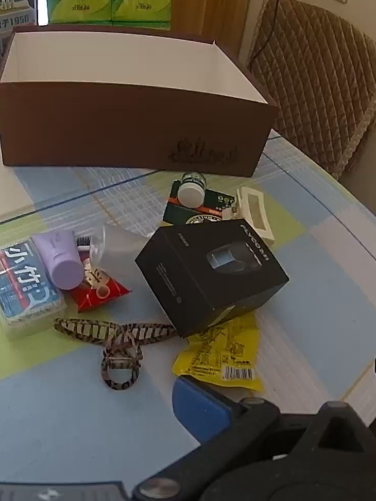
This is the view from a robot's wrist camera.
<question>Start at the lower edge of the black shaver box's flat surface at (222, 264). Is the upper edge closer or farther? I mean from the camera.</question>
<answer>farther</answer>
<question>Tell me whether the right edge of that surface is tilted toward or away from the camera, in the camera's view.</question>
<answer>away from the camera</answer>
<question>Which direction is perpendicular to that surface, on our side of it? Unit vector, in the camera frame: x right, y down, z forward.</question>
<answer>(0.53, -0.61, -0.58)</answer>
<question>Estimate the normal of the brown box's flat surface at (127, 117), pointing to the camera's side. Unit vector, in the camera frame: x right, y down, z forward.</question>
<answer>(0.19, 0.77, -0.60)</answer>
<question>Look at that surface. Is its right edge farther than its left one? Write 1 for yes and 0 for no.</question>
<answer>1</answer>
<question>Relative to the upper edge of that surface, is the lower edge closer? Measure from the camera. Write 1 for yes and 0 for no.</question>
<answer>0</answer>
